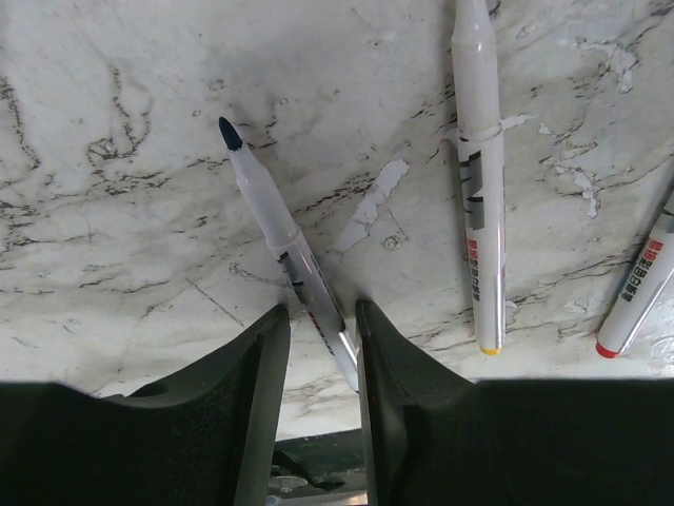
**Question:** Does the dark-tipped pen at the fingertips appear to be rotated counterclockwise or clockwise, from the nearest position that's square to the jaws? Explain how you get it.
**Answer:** Ends: upper (221, 117); lower (365, 388)
Axis, lower to upper (right, down, forward): [-0.28, -0.67, -0.68]
Fingers: [0.00, -0.76, 0.65]
Result: counterclockwise

